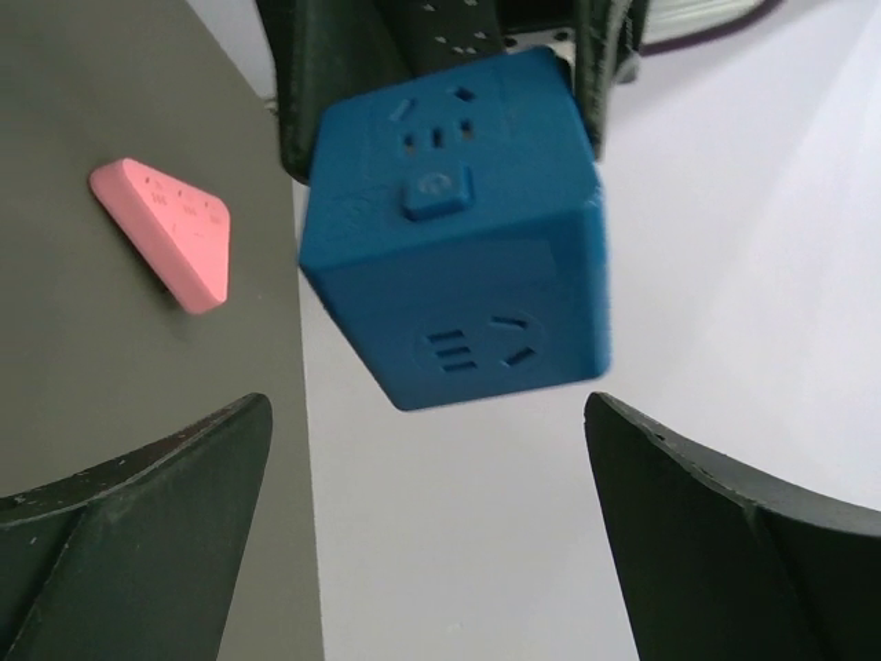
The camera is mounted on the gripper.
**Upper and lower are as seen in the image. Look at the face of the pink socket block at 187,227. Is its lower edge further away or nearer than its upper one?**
Nearer

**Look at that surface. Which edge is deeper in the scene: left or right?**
The right edge

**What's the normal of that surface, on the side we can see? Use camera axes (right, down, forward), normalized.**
x=0.94, y=-0.32, z=-0.15

